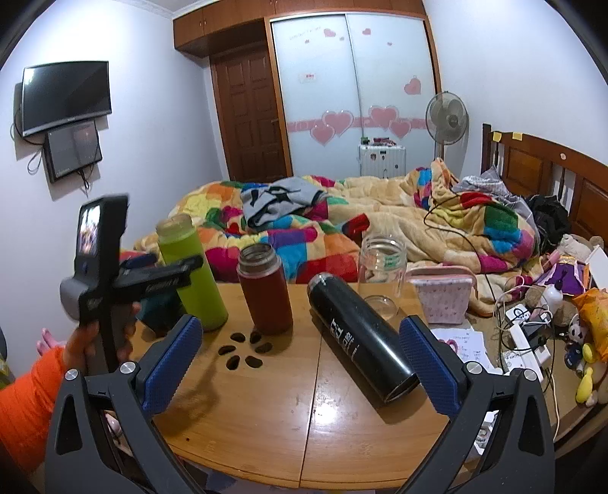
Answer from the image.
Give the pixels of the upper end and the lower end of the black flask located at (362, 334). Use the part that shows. (317, 274) and (405, 394)
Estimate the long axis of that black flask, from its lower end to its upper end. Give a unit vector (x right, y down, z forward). (-0.34, -0.43, 0.83)
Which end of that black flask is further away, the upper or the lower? The upper end
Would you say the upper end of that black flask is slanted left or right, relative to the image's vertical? Left
